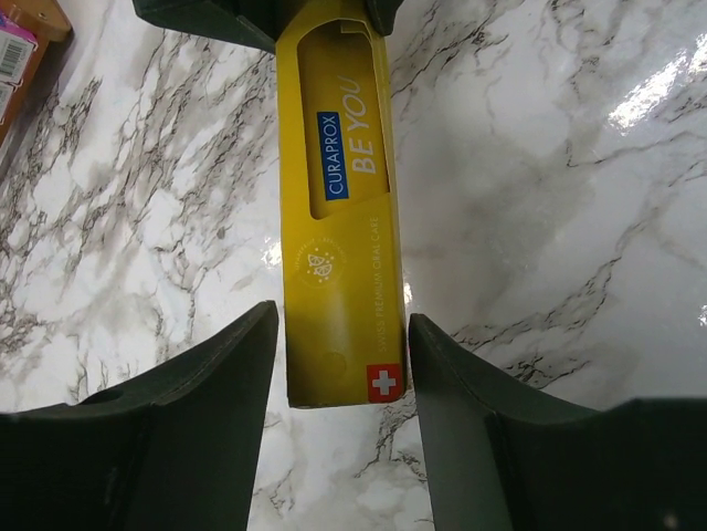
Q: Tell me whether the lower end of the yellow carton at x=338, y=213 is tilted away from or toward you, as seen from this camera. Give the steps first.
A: Ends: lower x=345, y=405; upper x=331, y=0
Axis, upper to lower (right, down, forward): [0.04, 0.98, -0.21]
Result: toward me
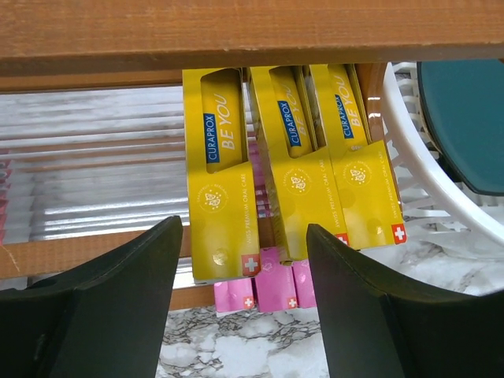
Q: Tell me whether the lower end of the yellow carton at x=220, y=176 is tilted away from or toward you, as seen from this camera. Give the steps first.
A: Ends: lower x=228, y=279; upper x=212, y=69
Axis, upper to lower (right, down, forward): [0.10, 0.95, -0.30]
Result: toward me
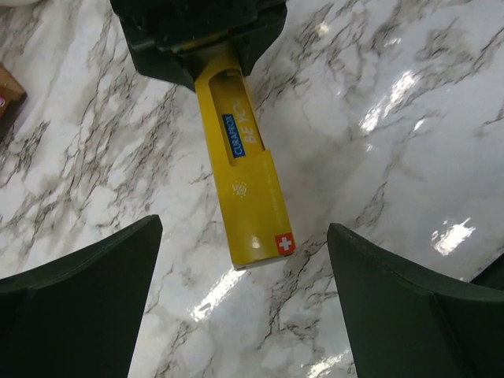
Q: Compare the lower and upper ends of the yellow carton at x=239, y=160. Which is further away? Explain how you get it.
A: Ends: upper x=209, y=50; lower x=267, y=262
Axis, lower to upper (right, down, forward): [-0.25, -0.88, 0.41]
Result: the upper end
